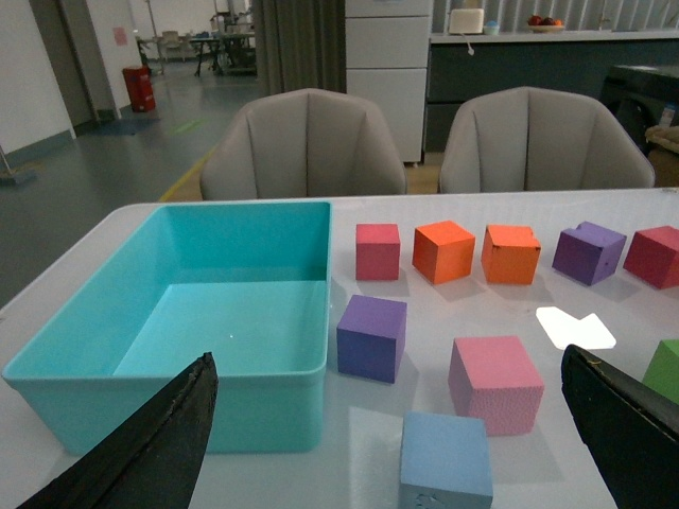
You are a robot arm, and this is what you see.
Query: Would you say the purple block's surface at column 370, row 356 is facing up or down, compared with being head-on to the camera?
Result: down
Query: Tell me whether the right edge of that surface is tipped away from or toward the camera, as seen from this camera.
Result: toward
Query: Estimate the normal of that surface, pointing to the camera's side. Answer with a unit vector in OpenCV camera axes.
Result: x=-0.28, y=0.50, z=-0.82
